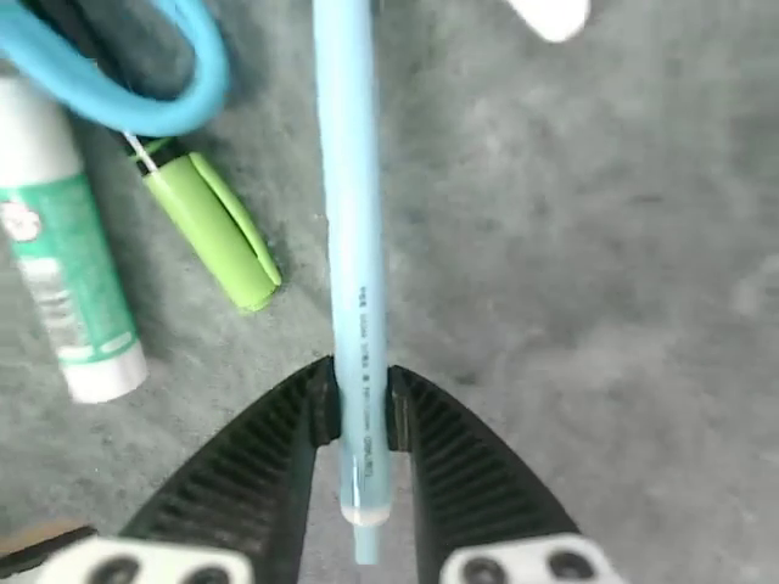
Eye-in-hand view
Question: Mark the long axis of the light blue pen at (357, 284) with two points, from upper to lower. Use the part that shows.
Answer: (344, 0) and (369, 564)

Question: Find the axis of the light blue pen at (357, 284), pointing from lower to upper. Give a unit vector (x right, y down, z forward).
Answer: (-0.03, -0.96, -0.28)

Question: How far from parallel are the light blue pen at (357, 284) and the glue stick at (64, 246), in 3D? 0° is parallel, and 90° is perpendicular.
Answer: 9 degrees

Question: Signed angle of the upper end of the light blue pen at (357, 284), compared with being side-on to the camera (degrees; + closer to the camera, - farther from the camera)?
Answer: 20

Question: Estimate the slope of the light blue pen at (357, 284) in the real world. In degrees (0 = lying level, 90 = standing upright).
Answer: 9 degrees

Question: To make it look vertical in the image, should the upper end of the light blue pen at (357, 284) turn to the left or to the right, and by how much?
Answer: turn it to the right by 3 degrees

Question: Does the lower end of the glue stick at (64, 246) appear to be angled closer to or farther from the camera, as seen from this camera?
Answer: farther from the camera

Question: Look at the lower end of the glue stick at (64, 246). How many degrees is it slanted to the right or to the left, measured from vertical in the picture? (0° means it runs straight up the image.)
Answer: to the right by 15 degrees

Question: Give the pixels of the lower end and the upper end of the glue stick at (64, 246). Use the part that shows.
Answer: (107, 401) and (19, 75)

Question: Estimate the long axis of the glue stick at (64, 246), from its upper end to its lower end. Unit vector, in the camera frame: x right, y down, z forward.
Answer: (0.01, 0.90, 0.43)

